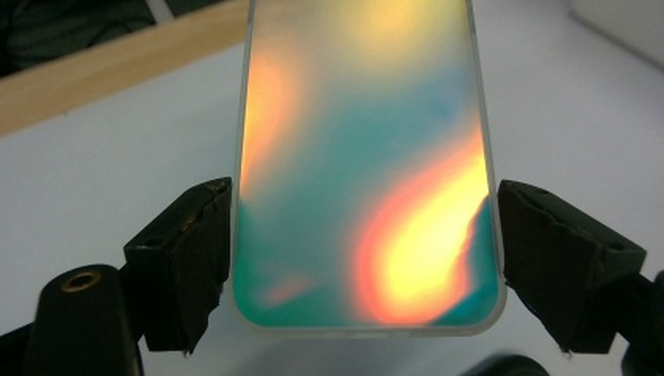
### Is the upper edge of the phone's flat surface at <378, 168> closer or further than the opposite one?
Further

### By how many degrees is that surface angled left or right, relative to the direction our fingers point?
1° left

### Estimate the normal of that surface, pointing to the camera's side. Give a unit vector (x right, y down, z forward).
x=-0.01, y=-0.23, z=-0.97

